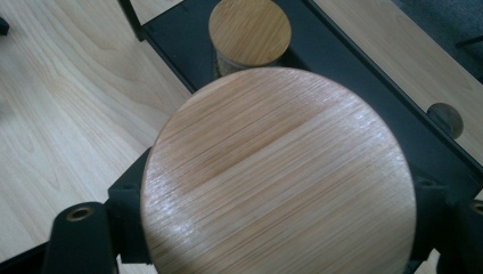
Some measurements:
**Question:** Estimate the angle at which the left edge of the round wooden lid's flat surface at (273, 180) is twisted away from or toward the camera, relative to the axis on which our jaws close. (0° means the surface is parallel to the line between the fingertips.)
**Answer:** 1 deg toward the camera

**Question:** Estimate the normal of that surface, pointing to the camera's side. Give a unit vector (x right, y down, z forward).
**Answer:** (0.03, -0.14, -0.99)

